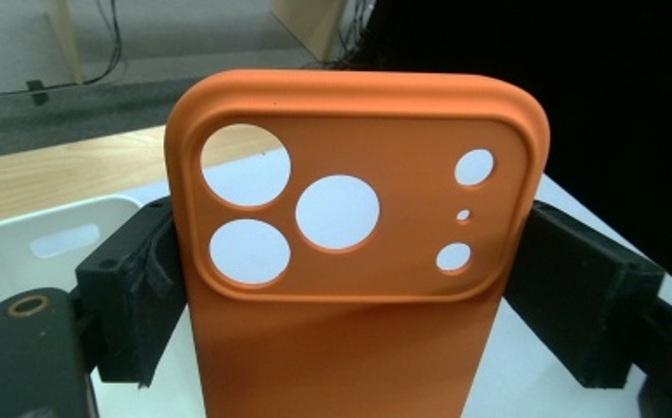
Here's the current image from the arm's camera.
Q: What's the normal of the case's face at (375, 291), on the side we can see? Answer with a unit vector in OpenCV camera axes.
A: [0.09, 0.41, -0.91]
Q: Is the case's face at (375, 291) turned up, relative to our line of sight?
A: no
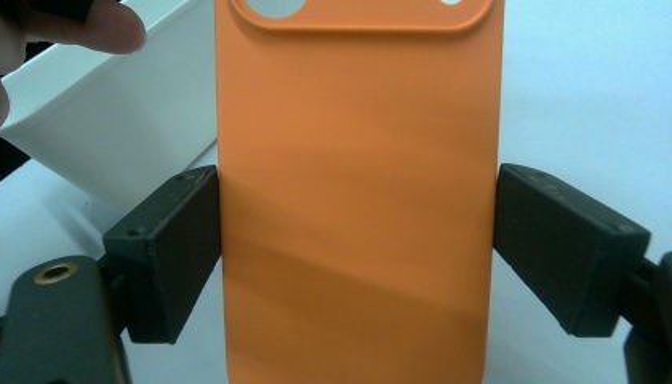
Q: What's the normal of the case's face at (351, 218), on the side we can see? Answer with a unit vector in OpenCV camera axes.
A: [-0.02, 0.03, -1.00]
